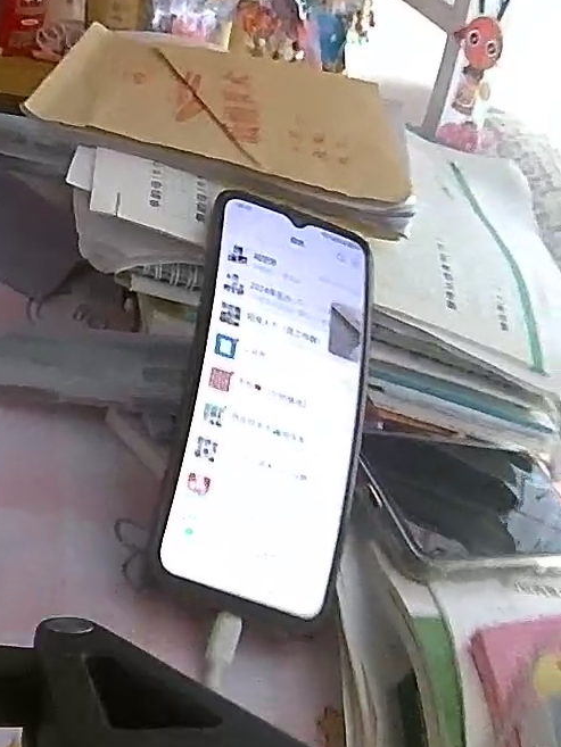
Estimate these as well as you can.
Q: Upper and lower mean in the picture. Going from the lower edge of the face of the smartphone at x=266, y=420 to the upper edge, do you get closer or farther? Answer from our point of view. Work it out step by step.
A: Normal (right, down, forward): x=0.38, y=-0.38, z=-0.84
Result: farther
